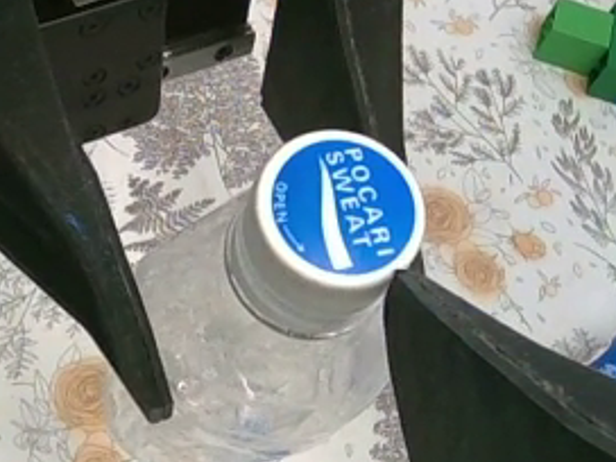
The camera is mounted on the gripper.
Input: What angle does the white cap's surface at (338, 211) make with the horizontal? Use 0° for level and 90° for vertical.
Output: 6°
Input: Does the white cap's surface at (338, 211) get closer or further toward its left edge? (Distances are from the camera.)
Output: Closer
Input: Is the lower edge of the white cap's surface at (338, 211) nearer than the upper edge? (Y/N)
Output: Y
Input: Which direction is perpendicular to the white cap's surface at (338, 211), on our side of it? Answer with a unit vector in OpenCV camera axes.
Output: [0.20, -0.37, -0.91]
